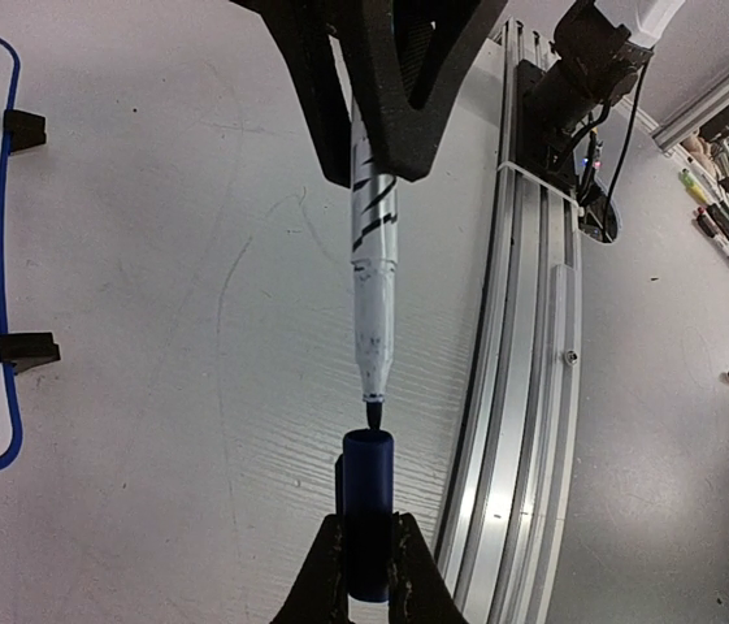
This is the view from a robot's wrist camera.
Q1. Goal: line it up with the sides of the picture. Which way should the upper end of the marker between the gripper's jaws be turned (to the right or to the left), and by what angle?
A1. Turn it 2 deg right

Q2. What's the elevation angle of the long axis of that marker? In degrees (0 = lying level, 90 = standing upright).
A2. 19 deg

